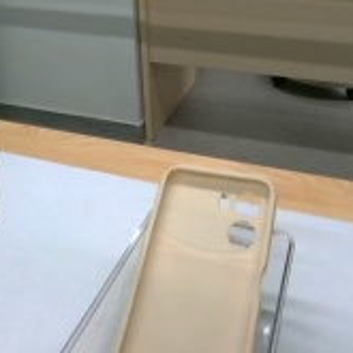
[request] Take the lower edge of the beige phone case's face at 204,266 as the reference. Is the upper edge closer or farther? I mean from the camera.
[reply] Farther
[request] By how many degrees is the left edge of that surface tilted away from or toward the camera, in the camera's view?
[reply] Away by 3 degrees
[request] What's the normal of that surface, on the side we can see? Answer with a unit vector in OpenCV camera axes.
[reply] (-0.11, -0.44, -0.89)
